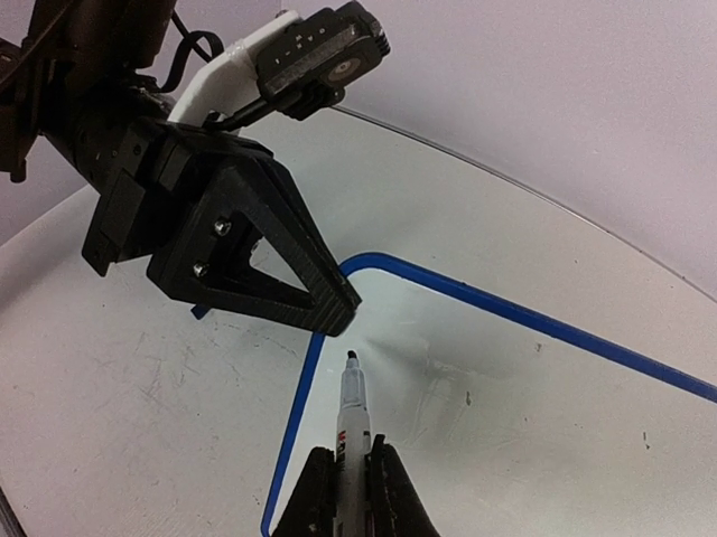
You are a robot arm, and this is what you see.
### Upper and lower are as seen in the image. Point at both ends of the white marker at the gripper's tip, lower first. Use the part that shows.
[352, 536] and [353, 351]

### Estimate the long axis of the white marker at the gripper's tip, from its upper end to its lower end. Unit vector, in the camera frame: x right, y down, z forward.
x=0.01, y=0.32, z=-0.95

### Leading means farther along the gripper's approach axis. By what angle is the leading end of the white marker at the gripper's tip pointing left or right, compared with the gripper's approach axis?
right by 1 degree

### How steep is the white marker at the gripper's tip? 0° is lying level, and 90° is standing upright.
30 degrees

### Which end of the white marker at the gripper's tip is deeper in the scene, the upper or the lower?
upper

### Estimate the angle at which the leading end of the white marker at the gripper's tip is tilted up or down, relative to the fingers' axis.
down by 8 degrees

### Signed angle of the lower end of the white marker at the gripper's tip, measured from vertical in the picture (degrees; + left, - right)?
0

